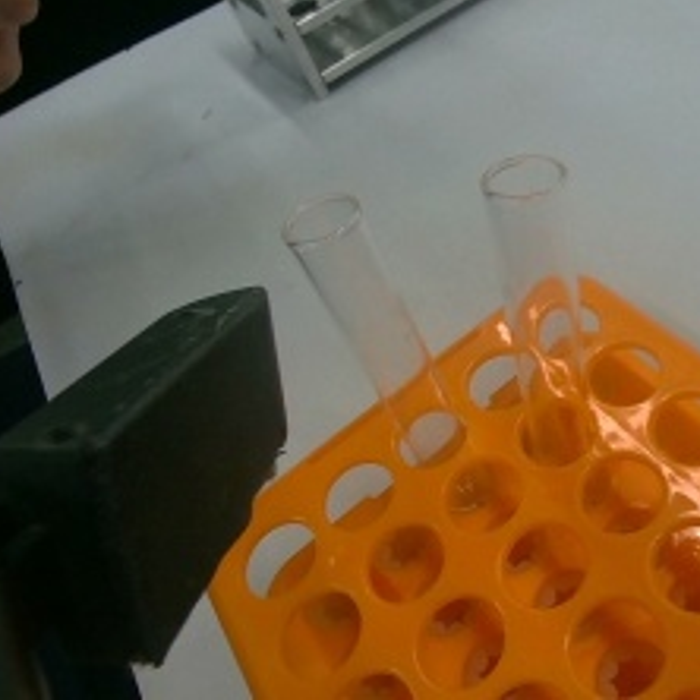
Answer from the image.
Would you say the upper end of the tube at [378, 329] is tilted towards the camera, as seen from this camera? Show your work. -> Ends: upper [311, 201]; lower [443, 453]
Axis, lower to upper (right, down, forward): x=-0.36, y=-0.62, z=-0.69
Result: Yes
